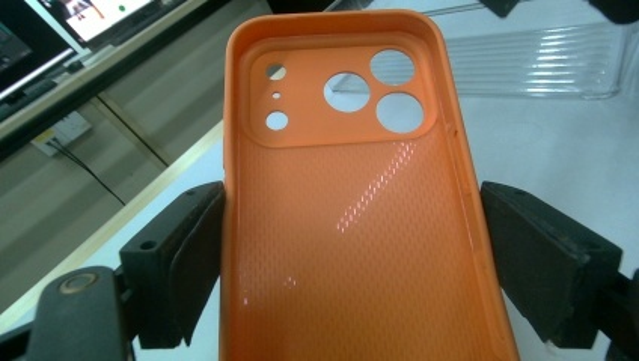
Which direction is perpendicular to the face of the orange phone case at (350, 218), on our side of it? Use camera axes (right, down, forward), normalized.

[0.01, -0.33, -0.94]

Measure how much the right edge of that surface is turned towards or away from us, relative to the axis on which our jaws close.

0 deg

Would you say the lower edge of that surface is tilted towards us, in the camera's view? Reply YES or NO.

YES

